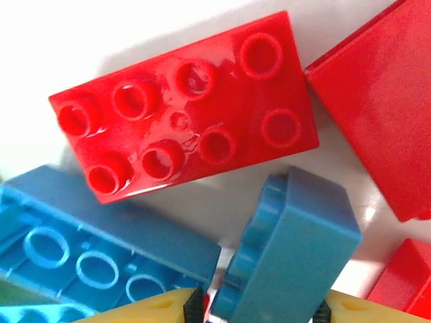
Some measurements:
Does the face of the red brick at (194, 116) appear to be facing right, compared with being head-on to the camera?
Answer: no
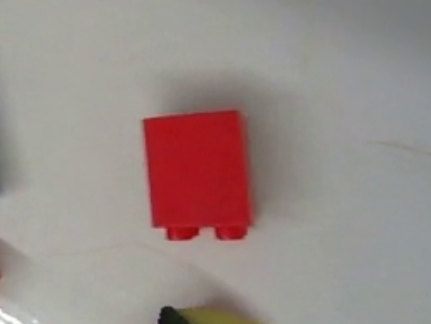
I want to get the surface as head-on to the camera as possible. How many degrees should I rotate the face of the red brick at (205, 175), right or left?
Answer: turn it 6 deg right
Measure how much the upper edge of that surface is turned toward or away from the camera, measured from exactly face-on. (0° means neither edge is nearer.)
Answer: 0 deg
